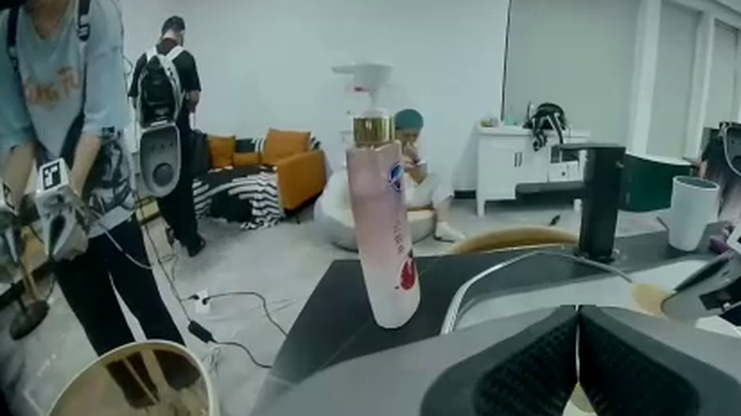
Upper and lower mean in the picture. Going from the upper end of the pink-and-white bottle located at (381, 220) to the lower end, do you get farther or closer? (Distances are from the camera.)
Farther.
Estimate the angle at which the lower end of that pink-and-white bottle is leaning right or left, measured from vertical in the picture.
8 deg right.
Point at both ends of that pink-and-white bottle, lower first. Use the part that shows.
(402, 326) and (373, 113)
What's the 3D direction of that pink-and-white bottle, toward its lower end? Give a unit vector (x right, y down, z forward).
(0.12, 0.95, 0.27)
